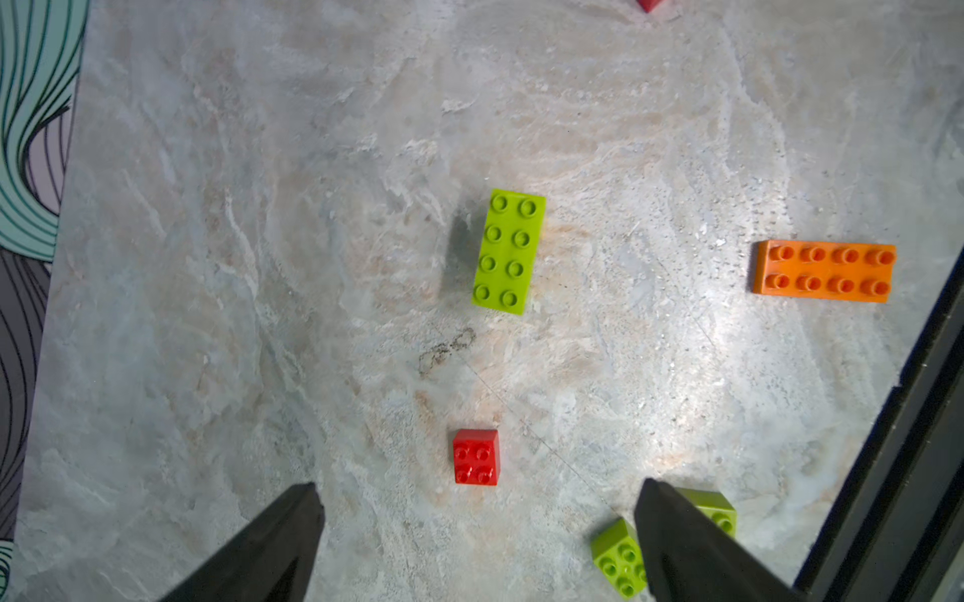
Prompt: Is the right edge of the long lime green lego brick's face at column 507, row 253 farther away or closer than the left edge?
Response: closer

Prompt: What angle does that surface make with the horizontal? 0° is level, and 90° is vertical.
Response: 4°

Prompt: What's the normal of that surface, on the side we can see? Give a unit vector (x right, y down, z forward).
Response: (-0.27, 0.09, -0.96)

